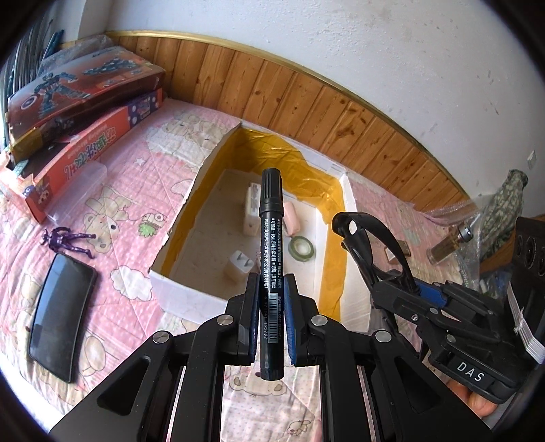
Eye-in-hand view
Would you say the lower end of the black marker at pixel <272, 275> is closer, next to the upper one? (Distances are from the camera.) Yes
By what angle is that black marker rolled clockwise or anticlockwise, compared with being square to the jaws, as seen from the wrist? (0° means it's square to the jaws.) 0°
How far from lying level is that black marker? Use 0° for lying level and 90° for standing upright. 15°
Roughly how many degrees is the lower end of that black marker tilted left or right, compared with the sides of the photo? 0°
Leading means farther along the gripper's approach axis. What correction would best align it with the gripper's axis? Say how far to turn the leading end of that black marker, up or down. Turn it 53° down
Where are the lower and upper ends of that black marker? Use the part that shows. <271, 380> and <272, 168>
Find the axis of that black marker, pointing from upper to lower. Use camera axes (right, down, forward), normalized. [0.00, 0.92, -0.39]
